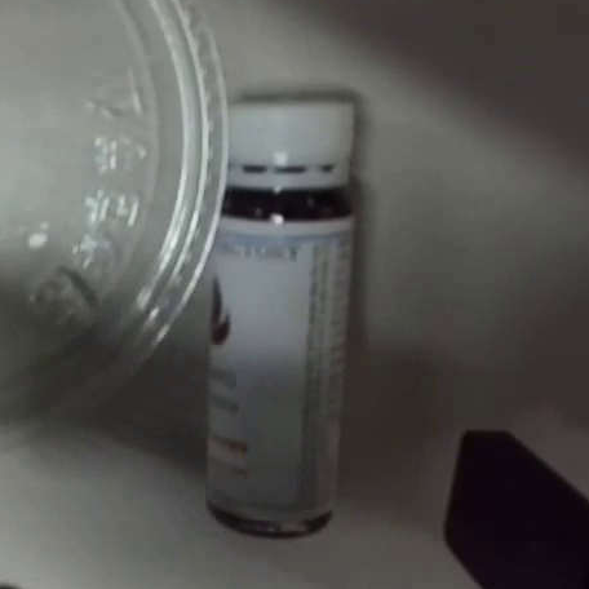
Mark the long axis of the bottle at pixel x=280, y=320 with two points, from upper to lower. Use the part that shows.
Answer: x=292, y=100 and x=269, y=536
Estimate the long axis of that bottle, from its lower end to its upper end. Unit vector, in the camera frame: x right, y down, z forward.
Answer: [0.05, -0.99, -0.10]
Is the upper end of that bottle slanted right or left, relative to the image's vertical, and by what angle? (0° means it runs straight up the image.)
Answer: Right by 3 degrees
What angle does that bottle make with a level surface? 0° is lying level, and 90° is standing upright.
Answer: 7 degrees
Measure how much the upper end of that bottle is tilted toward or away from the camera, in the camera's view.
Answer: Toward by 8 degrees
